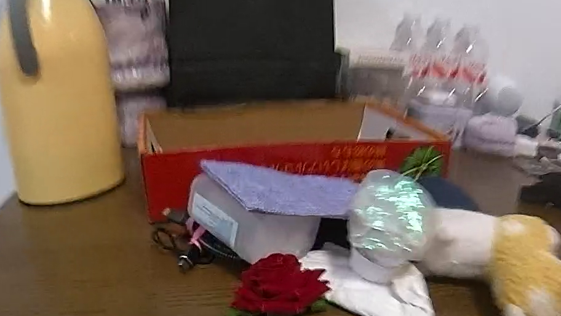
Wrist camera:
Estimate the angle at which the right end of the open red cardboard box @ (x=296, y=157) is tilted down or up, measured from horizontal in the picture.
2 degrees up
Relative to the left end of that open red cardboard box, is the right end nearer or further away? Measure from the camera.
further away
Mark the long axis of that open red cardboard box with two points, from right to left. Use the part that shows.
(x=452, y=156) and (x=139, y=168)
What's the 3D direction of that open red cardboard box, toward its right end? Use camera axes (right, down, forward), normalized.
[0.98, -0.06, 0.20]
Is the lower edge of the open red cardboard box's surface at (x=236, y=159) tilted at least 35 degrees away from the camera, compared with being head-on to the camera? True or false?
false
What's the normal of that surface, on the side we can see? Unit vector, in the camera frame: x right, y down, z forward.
[0.18, 0.27, -0.95]
